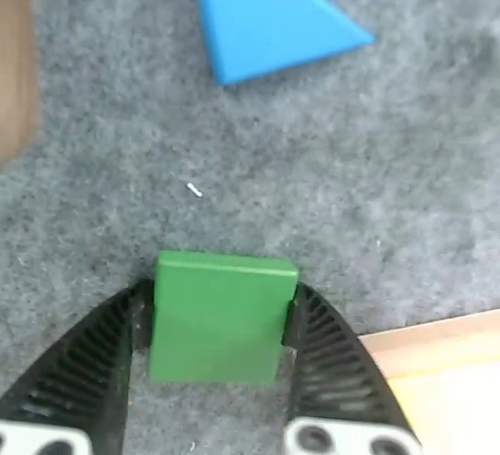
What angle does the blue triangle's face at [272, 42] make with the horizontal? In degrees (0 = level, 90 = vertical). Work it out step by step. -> Normal (right, down, forward): [0.16, 0.40, -0.90]
Up: [0.15, 0.33, -0.93]
Result: 4°.
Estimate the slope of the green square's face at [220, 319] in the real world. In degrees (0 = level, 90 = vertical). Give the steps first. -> Normal (right, down, forward): [0.15, 0.37, -0.92]
Up: [0.15, 0.33, -0.93]
Result: 2°.
